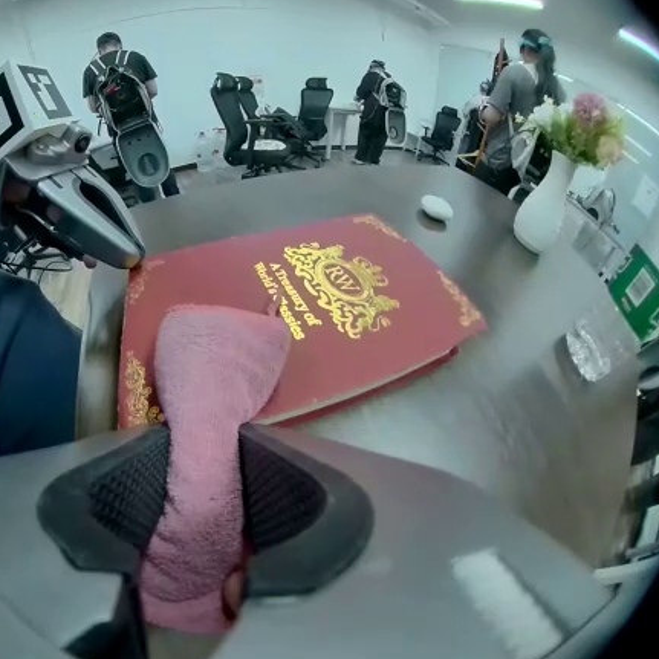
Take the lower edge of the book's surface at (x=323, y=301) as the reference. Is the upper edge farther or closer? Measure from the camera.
farther

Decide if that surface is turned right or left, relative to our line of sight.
right

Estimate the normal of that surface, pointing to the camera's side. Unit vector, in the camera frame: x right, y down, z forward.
[0.25, -0.60, -0.76]

